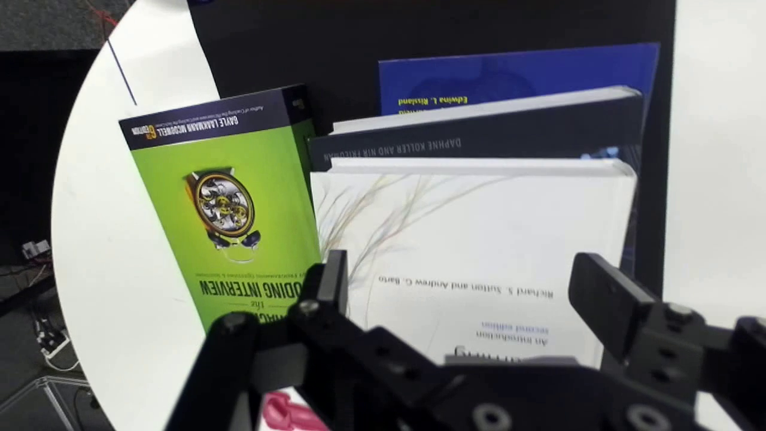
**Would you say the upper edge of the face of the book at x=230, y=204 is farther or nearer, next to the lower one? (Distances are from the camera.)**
nearer

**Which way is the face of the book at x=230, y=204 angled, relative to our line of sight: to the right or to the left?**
left

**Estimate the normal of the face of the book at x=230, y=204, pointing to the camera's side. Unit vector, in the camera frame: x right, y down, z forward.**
x=-0.30, y=0.38, z=-0.88

